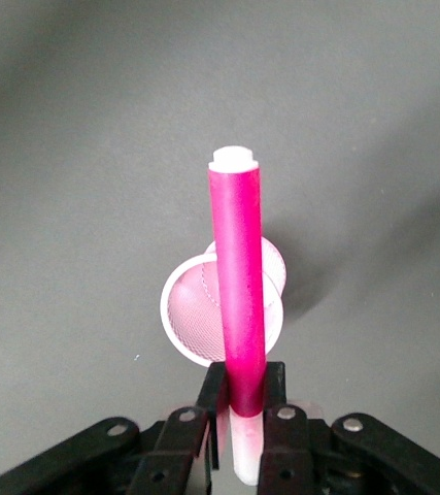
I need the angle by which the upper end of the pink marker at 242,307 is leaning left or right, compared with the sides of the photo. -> left by 3 deg
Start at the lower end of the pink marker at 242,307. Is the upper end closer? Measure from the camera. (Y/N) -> Y
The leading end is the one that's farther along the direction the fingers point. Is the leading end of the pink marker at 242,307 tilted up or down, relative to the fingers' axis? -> down
